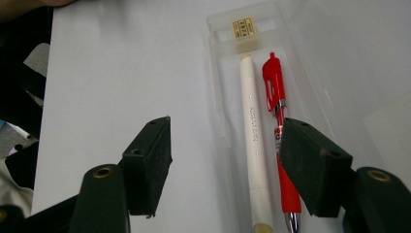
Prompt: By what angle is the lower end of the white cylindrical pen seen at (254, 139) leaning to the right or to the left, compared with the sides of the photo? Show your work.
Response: Ends: lower (263, 232); upper (244, 54)
Result: to the right by 6°

